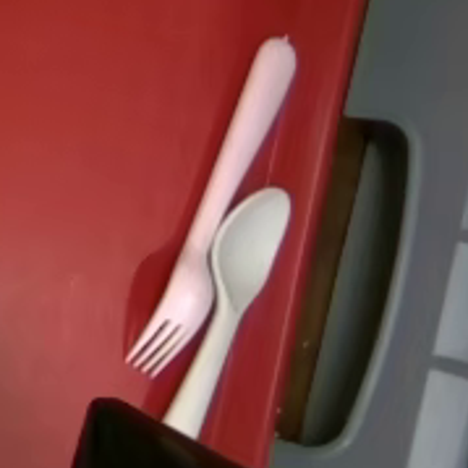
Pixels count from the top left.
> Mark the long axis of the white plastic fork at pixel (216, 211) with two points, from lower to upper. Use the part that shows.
(152, 376) and (281, 38)
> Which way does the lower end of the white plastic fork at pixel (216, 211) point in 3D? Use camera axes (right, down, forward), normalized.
[-0.31, 0.91, -0.27]
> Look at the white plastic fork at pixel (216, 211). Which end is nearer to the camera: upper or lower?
the lower end
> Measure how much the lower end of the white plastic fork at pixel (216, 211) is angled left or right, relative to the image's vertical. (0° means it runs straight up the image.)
left by 21°
